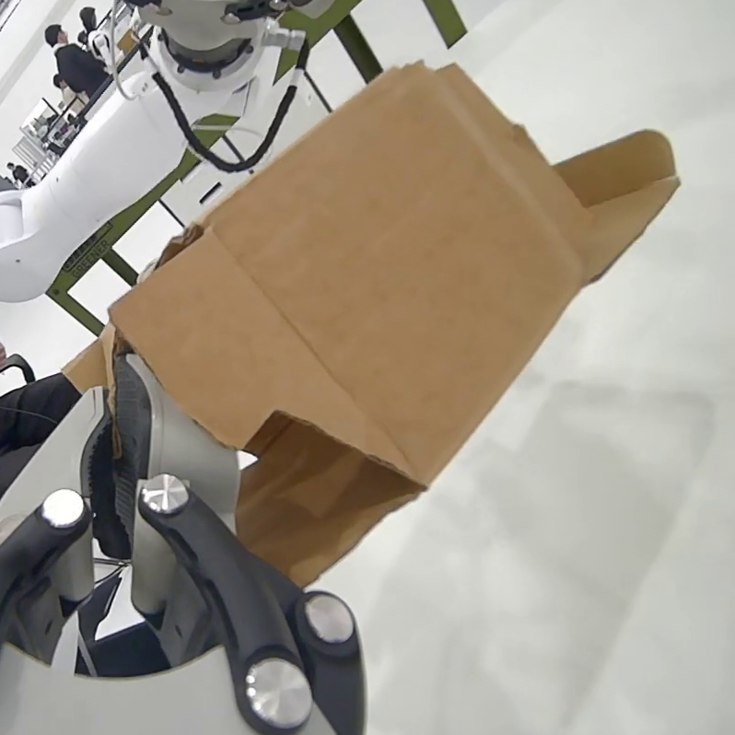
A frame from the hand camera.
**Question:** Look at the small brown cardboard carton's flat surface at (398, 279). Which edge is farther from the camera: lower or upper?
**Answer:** The upper edge.

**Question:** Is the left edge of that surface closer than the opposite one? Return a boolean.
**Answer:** True

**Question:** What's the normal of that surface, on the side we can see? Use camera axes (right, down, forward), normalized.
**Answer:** x=0.64, y=-0.15, z=-0.75

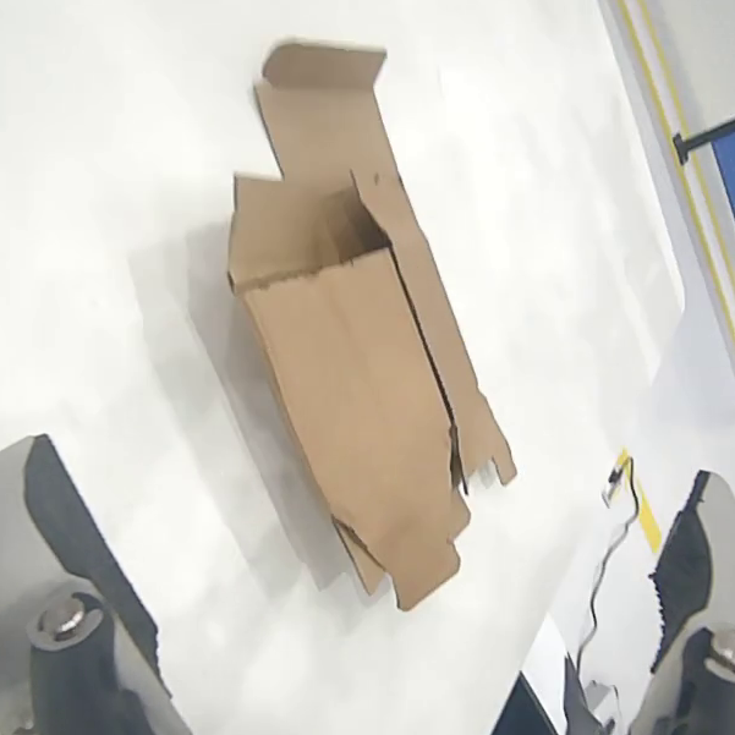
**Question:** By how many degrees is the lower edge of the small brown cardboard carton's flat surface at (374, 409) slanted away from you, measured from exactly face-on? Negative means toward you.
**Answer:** -10

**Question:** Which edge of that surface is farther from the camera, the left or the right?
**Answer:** The right edge.

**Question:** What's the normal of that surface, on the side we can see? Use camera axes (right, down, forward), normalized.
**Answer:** x=0.69, y=-0.17, z=-0.70

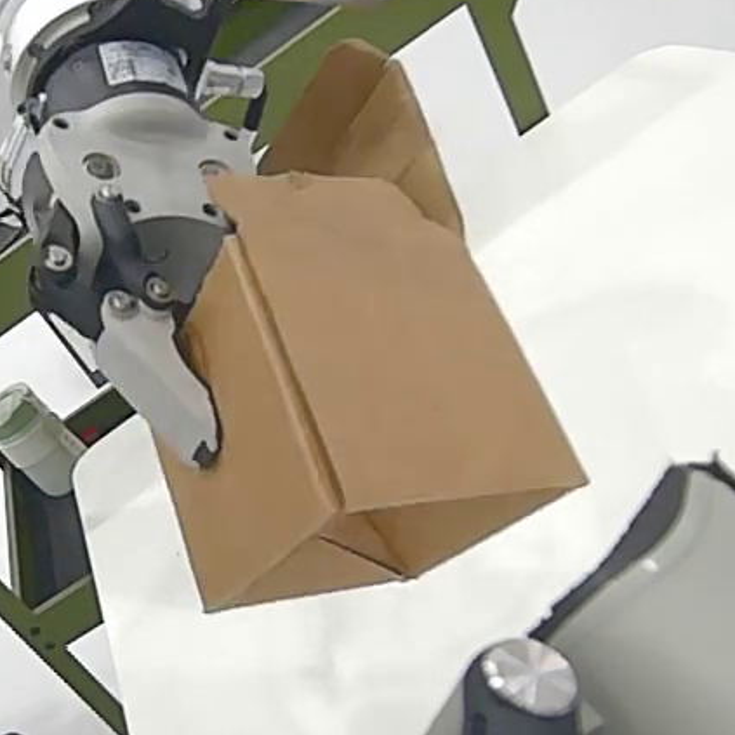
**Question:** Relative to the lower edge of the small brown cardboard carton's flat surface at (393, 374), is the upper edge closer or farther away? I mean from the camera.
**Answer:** Farther away.

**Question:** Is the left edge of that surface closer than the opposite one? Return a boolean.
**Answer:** True

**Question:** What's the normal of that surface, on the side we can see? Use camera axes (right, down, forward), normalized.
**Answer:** x=0.47, y=-0.54, z=-0.70

